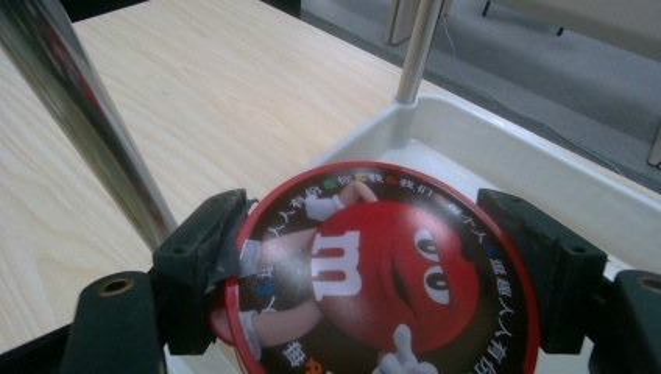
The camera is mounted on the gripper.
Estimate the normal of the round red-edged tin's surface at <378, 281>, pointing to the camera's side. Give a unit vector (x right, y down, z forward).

(0.08, -0.62, -0.78)

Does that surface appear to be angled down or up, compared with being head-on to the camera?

Up

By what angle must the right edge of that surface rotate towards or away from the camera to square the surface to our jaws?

Turn it 4 degrees towards the camera

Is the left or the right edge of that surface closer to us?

Left

